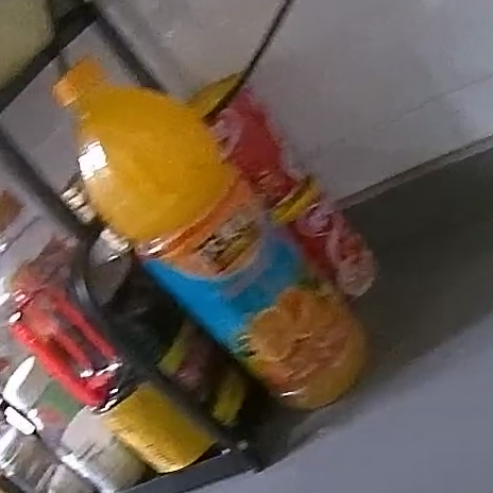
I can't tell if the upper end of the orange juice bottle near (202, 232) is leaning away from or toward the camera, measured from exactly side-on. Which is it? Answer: toward
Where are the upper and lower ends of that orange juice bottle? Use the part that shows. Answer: (69, 70) and (343, 392)
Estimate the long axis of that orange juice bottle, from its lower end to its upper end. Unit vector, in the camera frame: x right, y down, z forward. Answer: [-0.62, -0.72, -0.31]
